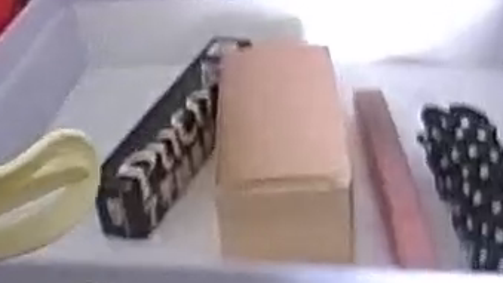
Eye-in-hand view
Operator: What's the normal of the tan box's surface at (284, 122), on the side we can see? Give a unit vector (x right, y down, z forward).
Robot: x=-0.08, y=-0.85, z=-0.53
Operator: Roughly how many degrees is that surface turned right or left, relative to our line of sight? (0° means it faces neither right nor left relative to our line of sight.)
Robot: 7 degrees left.
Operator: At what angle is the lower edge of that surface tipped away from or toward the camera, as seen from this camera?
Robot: 59 degrees toward the camera.
